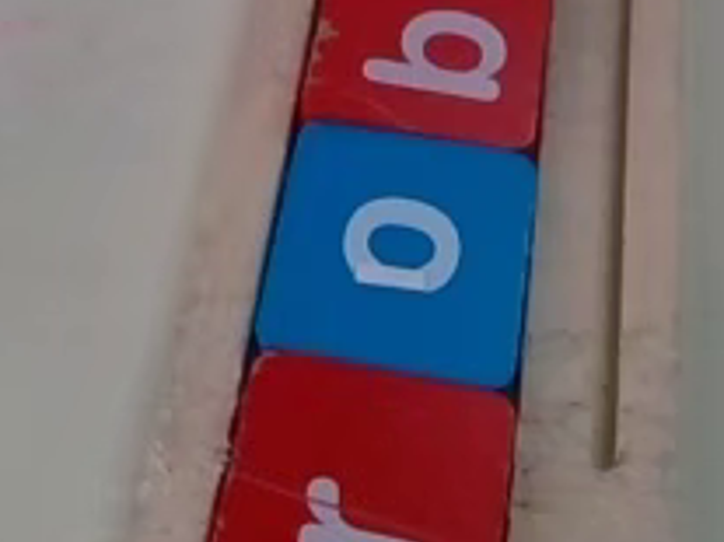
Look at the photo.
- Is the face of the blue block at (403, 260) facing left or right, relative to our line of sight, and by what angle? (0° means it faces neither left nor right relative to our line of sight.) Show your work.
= Normal (right, down, forward): (0.01, -0.41, -0.91)
Result: 2 deg right
